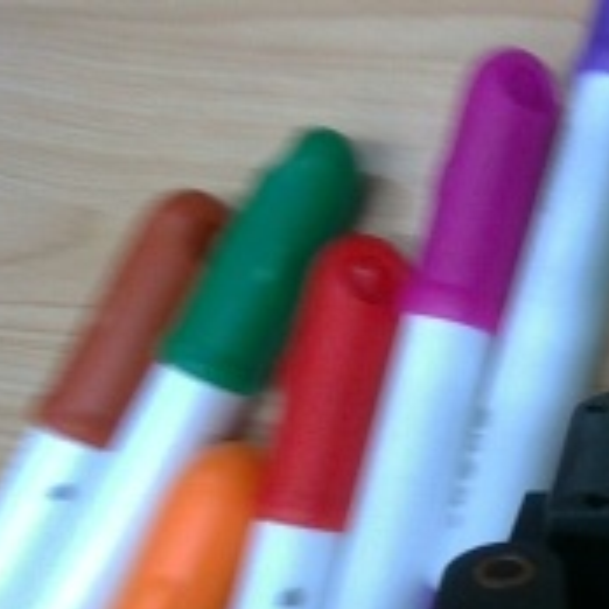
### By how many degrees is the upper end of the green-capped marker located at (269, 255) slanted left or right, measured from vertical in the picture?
Right by 32 degrees

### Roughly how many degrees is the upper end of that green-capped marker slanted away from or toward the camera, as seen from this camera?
Away from the camera by 5 degrees

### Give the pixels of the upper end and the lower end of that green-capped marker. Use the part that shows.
(344, 138) and (192, 376)

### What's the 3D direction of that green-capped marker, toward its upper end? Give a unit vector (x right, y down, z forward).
x=0.51, y=-0.86, z=0.05

